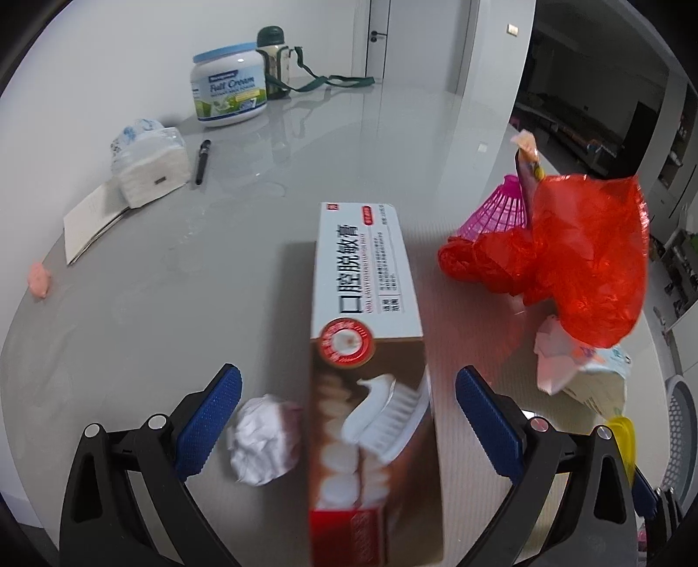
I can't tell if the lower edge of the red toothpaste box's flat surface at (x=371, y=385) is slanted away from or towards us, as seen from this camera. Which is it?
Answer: towards us
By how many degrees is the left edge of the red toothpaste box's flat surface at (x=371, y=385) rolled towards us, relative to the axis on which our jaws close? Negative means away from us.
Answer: 2
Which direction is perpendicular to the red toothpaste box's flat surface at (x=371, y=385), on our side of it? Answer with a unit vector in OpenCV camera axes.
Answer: [0.05, -0.61, -0.79]
